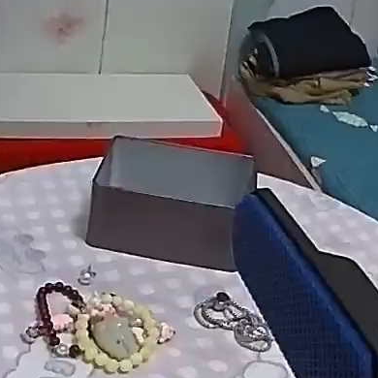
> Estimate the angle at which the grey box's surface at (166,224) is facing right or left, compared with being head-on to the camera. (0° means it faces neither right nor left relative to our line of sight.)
Left by 10°
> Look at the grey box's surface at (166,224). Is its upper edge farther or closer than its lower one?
Closer
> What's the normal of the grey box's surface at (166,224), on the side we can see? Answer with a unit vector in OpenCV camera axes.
[-0.10, 0.52, -0.85]
